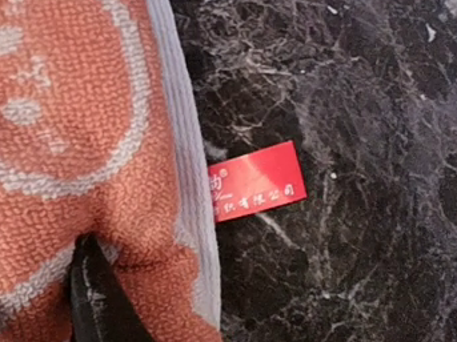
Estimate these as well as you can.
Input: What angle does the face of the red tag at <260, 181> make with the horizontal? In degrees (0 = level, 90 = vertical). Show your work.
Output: Normal (right, down, forward): x=0.14, y=-0.03, z=-0.99
Up: x=0.07, y=-0.13, z=-0.99
Result: 7 degrees
